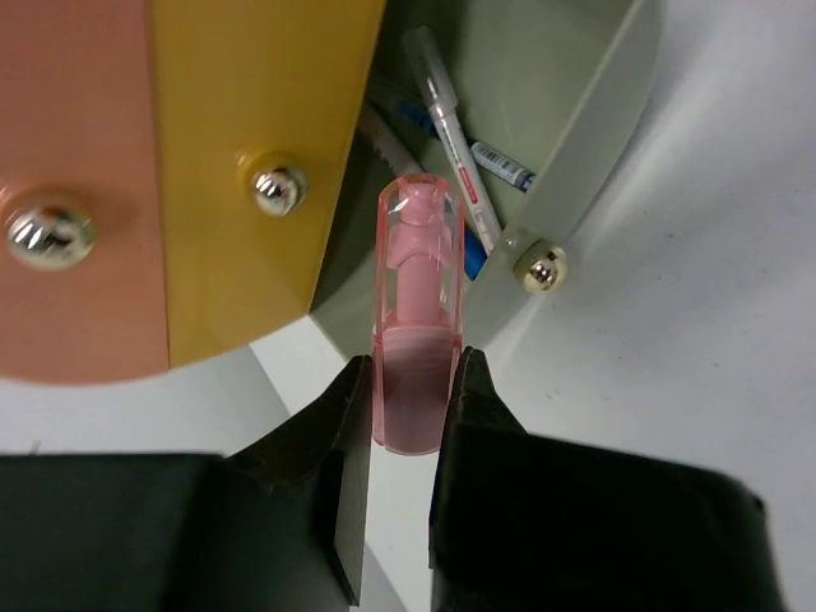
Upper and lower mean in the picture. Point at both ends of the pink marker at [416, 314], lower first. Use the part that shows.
[410, 454] and [423, 174]

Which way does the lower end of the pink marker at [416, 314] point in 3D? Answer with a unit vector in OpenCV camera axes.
[-0.04, 0.95, 0.32]

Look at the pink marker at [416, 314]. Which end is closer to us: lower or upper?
The upper end

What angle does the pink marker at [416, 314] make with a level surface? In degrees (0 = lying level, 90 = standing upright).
9°

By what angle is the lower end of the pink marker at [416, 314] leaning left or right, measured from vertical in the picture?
3° left

